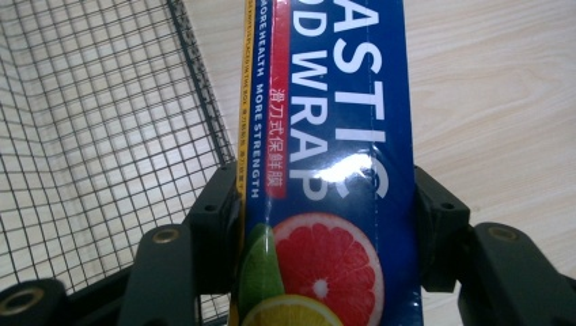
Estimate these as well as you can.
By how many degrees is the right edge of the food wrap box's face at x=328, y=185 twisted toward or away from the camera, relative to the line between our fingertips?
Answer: 2° away
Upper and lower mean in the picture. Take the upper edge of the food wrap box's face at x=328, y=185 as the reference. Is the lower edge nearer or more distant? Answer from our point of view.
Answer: nearer
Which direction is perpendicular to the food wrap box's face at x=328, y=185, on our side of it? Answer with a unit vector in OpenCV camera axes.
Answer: x=0.04, y=-0.22, z=-0.97
